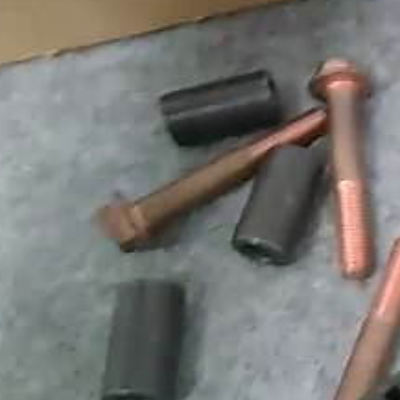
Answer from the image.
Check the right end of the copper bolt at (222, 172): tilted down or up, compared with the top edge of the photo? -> up
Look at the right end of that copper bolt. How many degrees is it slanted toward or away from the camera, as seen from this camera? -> 4° away
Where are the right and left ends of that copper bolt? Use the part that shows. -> (326, 112) and (109, 238)
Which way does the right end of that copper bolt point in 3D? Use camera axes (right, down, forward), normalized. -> (0.84, -0.54, 0.04)
